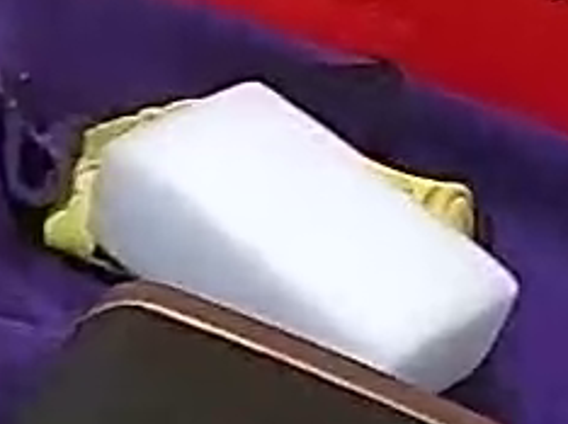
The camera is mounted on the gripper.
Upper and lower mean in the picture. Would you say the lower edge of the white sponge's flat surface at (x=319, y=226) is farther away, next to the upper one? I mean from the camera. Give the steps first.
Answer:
Normal (right, down, forward): (0.26, -0.73, -0.63)
Result: Nope
